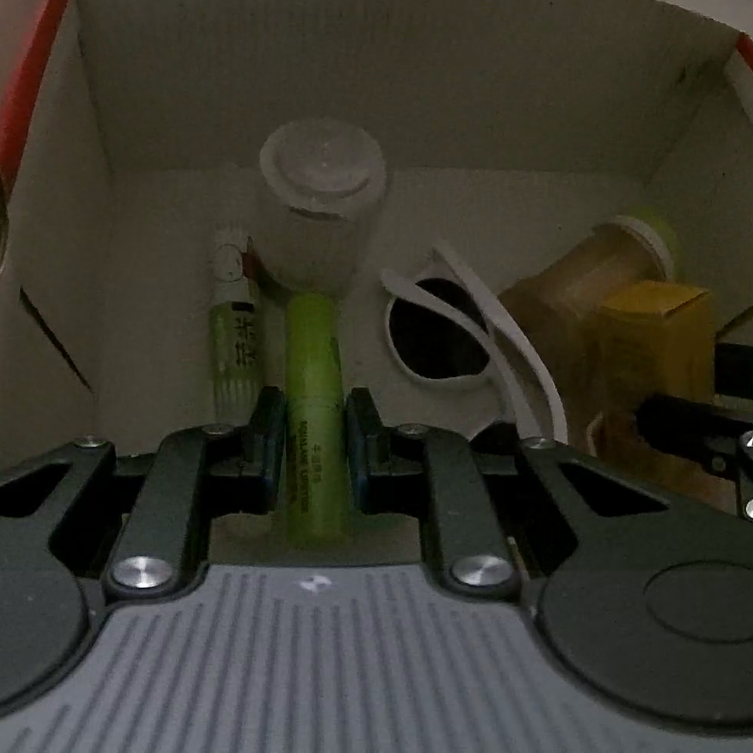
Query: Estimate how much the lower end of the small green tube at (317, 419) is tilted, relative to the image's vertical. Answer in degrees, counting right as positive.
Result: 4
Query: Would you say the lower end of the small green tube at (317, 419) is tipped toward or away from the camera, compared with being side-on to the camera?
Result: toward the camera
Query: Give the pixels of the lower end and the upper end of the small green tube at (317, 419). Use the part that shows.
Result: (326, 545) and (309, 293)
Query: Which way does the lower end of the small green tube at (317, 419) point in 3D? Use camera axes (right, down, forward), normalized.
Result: [0.12, 0.78, -0.61]
